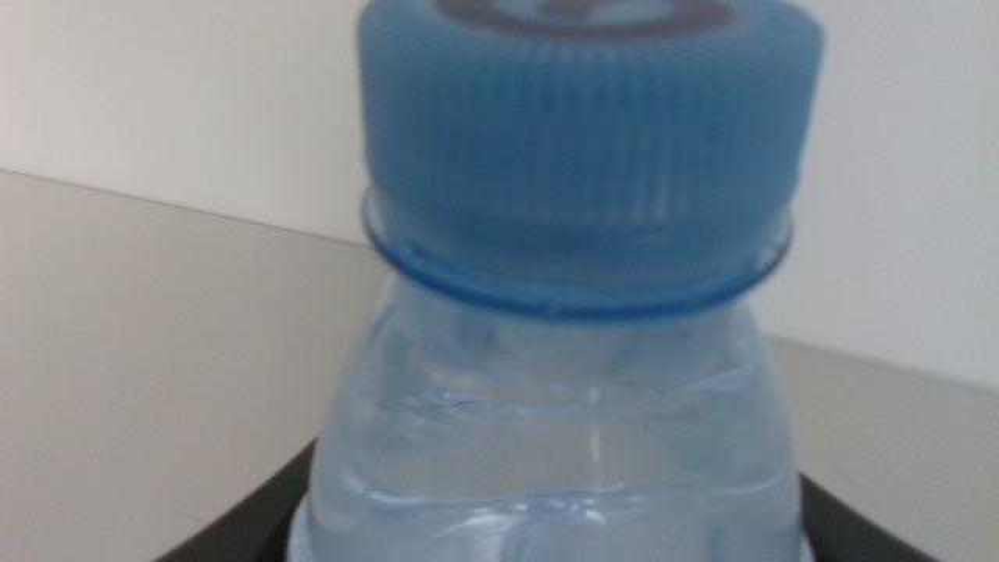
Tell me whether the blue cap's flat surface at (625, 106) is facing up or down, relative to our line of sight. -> Down.
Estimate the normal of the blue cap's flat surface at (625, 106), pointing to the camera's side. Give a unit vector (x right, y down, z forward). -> (-0.25, 0.41, -0.88)
